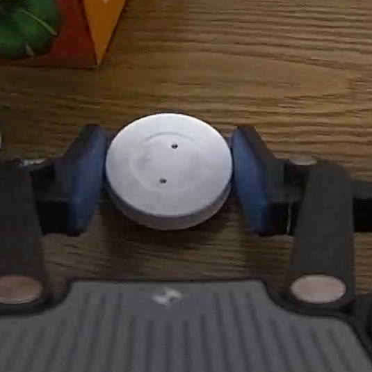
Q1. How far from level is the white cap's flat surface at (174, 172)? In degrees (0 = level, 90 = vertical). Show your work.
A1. Normal (right, down, forward): [0.00, -0.36, -0.93]
Up: [-0.11, -0.55, -0.83]
Result: 14°

